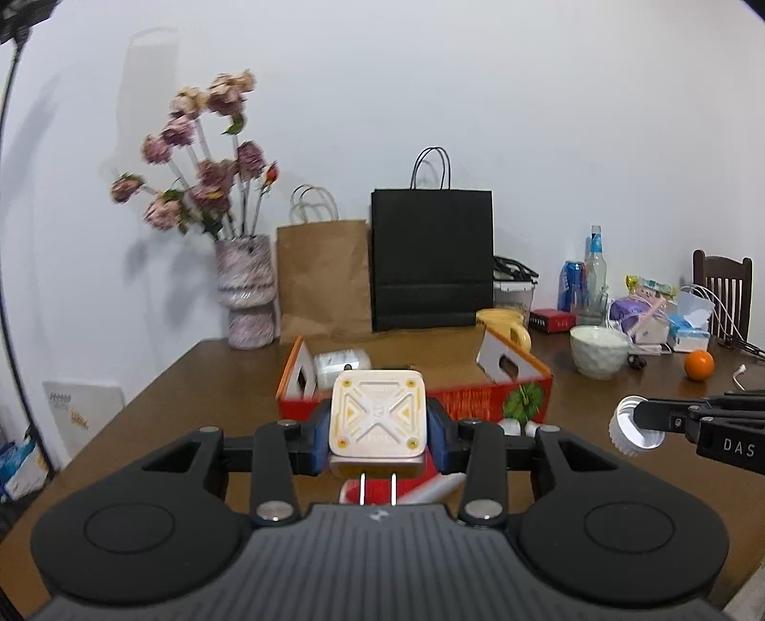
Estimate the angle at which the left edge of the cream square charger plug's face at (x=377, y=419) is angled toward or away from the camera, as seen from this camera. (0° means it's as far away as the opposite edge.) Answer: away by 2°
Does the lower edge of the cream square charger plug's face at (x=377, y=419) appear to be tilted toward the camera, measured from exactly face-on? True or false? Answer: true
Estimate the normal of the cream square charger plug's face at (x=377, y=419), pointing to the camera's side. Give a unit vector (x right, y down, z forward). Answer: (-0.02, -0.67, -0.74)
